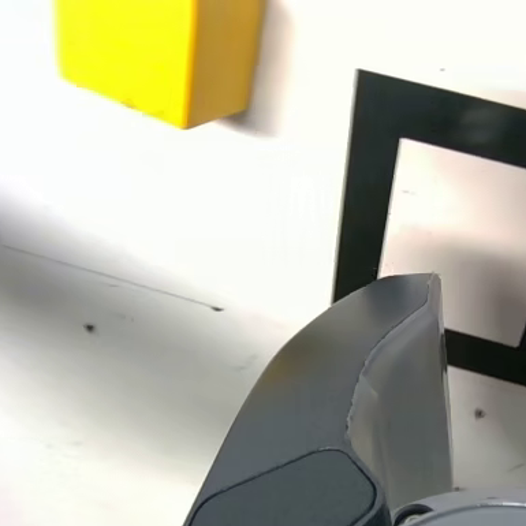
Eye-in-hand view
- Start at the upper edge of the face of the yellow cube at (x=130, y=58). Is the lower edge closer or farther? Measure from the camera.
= Farther
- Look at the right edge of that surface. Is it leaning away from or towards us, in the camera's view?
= Towards
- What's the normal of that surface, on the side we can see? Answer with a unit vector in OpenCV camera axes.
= [-0.42, 0.43, -0.80]
